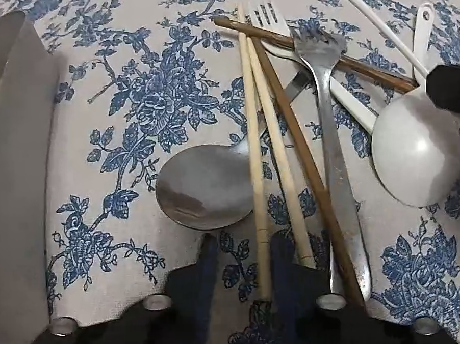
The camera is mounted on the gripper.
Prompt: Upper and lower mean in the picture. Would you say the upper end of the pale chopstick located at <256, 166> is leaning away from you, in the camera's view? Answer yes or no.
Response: Yes.

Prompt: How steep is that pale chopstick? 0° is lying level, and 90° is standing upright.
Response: 1°.

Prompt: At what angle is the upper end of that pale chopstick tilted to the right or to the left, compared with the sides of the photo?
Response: Left by 5°.

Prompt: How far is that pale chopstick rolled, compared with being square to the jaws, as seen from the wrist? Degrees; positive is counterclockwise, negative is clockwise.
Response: 5

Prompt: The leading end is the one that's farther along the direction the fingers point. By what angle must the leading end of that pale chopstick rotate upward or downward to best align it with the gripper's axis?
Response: Turn it down by 47°.

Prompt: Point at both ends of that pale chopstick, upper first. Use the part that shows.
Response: <243, 32> and <267, 300>

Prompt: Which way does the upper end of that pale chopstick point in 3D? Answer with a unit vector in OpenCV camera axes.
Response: [-0.04, -0.89, 0.45]

